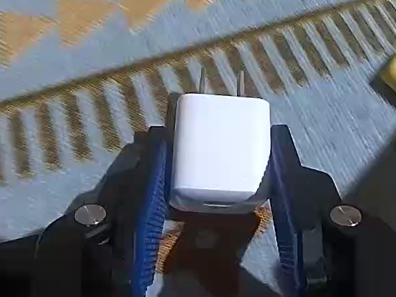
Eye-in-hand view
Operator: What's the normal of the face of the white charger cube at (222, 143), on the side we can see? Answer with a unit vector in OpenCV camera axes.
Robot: [0.03, -0.26, -0.97]
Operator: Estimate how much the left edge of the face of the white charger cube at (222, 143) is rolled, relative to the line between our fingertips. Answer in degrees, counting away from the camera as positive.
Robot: -3
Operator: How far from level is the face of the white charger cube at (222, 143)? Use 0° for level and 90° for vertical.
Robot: 5 degrees
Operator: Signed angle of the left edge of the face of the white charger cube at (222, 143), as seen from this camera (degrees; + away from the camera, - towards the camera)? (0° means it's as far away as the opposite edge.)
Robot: -5
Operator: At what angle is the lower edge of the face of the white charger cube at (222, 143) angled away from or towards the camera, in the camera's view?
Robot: 16 degrees towards the camera
